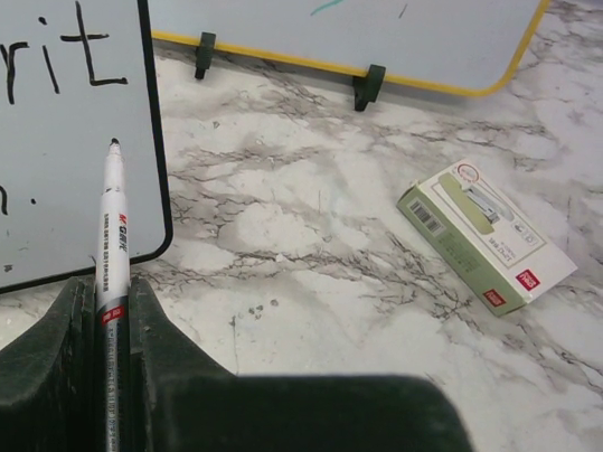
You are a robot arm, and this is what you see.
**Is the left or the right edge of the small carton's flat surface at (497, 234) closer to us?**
the left edge

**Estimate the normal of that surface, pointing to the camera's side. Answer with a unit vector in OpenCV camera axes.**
[0.30, -0.40, -0.87]

